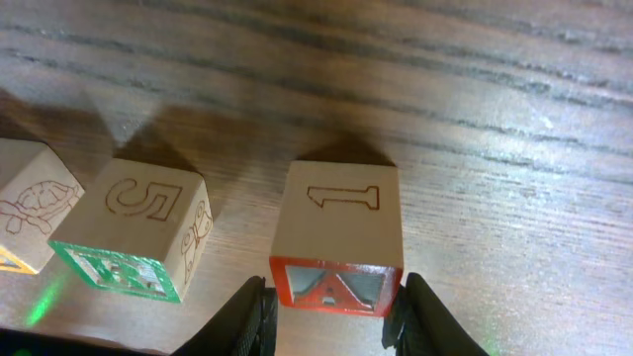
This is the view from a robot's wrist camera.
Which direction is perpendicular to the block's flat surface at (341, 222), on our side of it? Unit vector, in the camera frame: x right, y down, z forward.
x=-0.03, y=-0.58, z=-0.82
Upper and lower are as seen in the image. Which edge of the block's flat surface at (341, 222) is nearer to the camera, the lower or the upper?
lower
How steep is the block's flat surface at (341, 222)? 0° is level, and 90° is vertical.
82 degrees
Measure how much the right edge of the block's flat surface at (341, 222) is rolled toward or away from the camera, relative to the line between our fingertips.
toward by 2 degrees
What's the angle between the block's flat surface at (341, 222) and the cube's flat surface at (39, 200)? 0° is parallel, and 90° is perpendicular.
90 degrees
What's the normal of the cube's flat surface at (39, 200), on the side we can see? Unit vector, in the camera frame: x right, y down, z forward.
x=0.99, y=0.07, z=-0.09
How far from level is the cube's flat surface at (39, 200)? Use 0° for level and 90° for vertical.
89 degrees
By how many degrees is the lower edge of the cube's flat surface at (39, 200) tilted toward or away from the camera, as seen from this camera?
away by 7 degrees
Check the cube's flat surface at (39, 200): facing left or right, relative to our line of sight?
right
